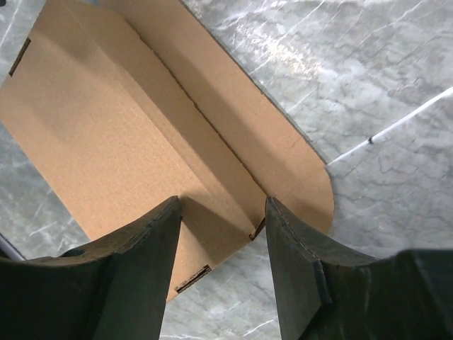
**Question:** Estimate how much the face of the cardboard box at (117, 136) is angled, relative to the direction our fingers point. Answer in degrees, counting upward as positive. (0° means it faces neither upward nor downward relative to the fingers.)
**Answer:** 39

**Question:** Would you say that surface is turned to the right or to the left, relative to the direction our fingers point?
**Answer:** left

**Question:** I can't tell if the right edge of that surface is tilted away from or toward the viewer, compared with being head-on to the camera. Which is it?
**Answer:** toward

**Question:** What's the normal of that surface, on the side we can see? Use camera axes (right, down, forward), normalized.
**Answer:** (-0.36, 0.18, -0.91)

